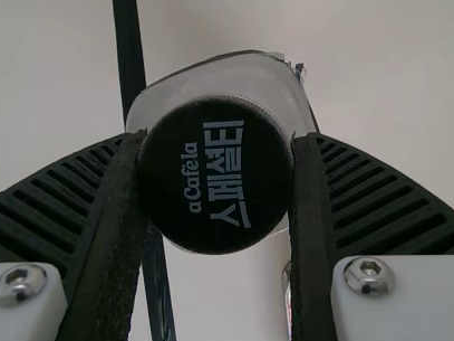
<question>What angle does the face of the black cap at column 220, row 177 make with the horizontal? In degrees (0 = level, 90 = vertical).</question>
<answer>16°</answer>
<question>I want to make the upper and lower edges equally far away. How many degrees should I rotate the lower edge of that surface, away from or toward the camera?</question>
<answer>Turn it toward the camera by 19°</answer>
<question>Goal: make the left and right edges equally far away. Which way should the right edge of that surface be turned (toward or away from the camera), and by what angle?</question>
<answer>Turn it away from the camera by 7°</answer>
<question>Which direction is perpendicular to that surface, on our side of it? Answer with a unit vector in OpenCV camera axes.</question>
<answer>(-0.09, 0.31, -0.95)</answer>
